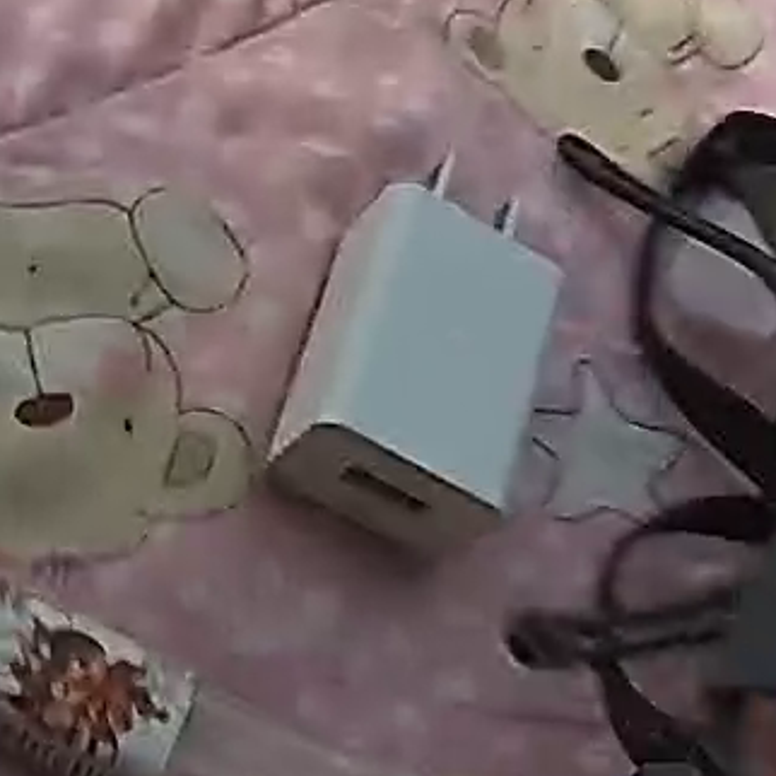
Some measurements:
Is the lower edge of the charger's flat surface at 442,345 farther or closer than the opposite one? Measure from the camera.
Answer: Closer.
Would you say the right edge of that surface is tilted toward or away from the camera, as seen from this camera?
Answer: Away.
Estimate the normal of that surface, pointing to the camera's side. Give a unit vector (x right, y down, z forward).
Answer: [0.44, -0.39, -0.81]
